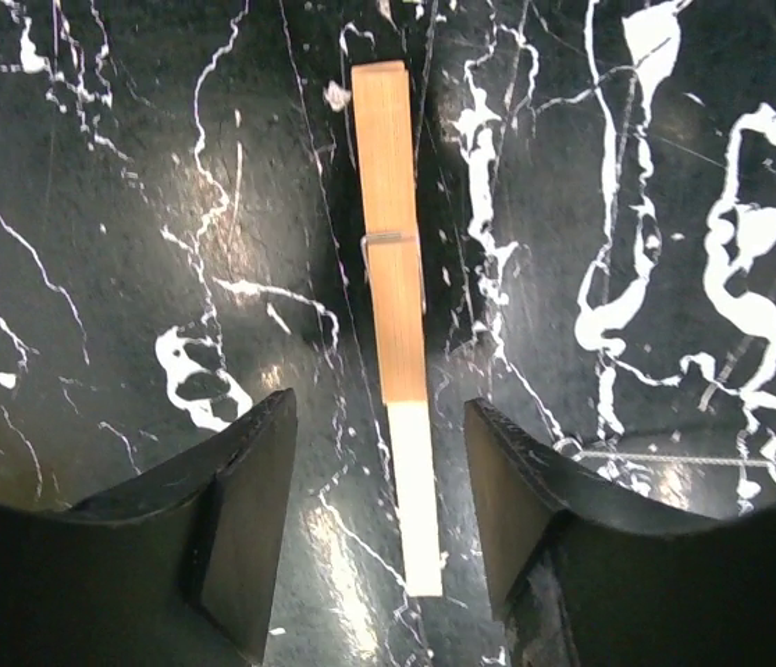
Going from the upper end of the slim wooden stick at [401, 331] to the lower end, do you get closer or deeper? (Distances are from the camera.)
Deeper
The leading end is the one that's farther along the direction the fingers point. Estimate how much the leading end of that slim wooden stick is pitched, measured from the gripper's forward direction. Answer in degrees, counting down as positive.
-71
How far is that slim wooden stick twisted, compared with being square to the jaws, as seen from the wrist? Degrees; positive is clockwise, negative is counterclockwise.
-5
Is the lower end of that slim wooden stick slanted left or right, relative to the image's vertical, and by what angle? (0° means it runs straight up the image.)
Right by 4°
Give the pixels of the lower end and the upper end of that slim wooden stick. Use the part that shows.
[421, 597] and [381, 62]
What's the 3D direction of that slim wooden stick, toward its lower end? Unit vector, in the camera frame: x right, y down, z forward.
[0.08, 0.86, 0.50]
